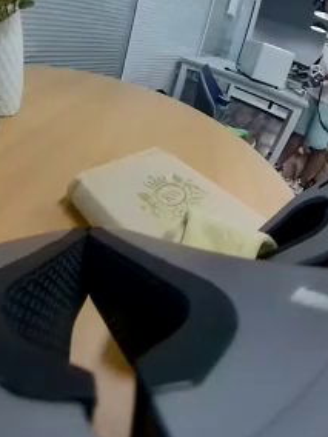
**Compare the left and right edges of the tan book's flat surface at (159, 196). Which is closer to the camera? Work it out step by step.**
Normal (right, down, forward): x=0.32, y=-0.65, z=-0.69
Result: left

